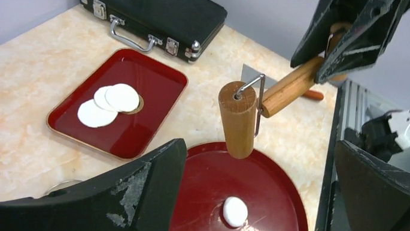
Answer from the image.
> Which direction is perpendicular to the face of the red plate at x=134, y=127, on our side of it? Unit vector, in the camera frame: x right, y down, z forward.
x=0.23, y=-0.55, z=-0.81
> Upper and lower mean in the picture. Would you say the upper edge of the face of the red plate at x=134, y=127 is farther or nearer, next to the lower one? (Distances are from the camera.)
farther
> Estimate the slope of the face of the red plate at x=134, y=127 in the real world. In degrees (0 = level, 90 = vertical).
1°
